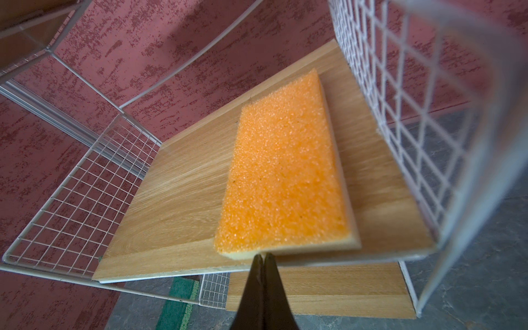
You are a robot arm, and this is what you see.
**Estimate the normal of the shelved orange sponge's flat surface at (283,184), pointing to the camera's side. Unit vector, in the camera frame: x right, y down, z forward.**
[-0.51, -0.52, -0.69]

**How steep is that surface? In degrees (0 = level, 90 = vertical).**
3°

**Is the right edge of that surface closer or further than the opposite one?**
closer

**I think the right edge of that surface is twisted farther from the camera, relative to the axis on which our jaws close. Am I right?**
no

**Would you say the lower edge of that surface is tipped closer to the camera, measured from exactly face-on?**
yes

